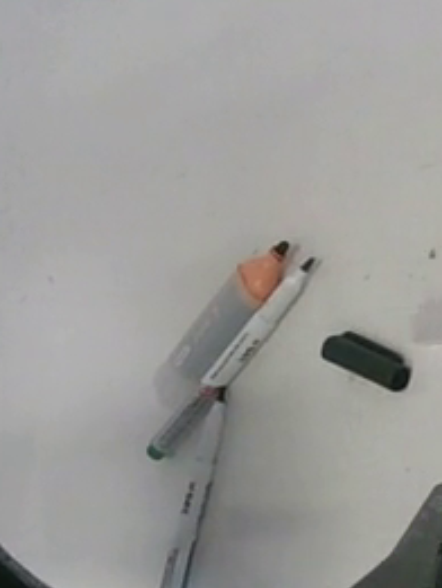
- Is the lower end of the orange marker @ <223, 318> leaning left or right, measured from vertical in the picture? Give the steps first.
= Ends: lower <158, 397>; upper <287, 242>
Result: Left
